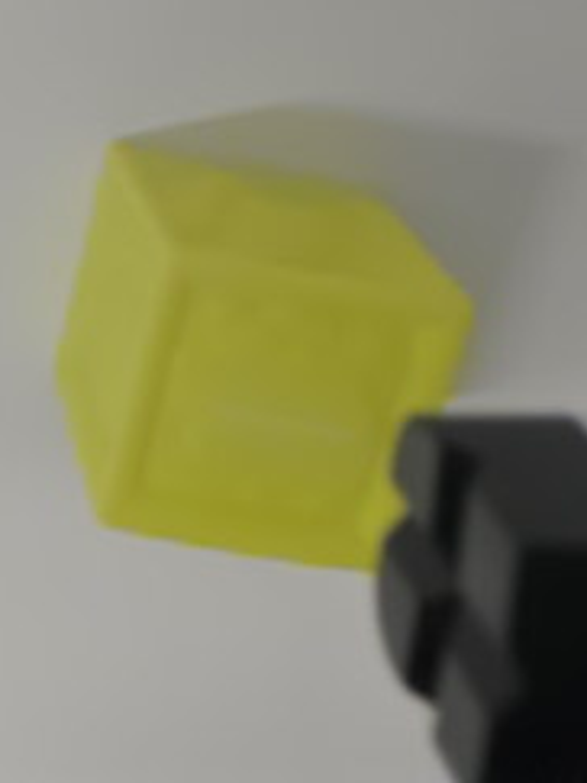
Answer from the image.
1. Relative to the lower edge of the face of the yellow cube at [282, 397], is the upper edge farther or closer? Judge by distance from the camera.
Closer.
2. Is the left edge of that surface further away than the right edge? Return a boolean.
False
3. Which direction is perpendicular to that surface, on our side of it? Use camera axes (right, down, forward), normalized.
[0.24, 0.47, -0.85]
